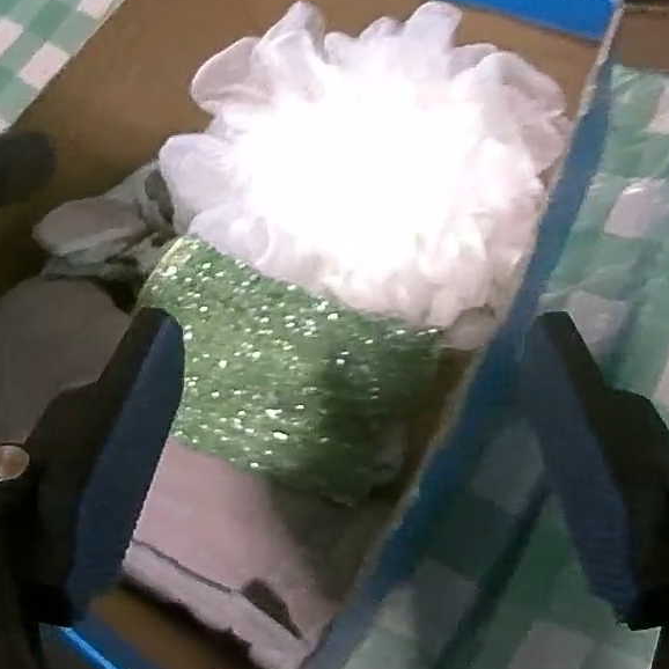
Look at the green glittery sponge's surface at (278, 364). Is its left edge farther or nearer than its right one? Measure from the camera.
Nearer
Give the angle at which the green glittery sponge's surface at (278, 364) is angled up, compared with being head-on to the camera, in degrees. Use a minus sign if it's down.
-26
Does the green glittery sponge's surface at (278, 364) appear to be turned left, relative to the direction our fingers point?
No
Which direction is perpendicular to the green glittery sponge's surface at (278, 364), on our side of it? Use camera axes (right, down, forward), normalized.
[0.20, 0.40, -0.89]
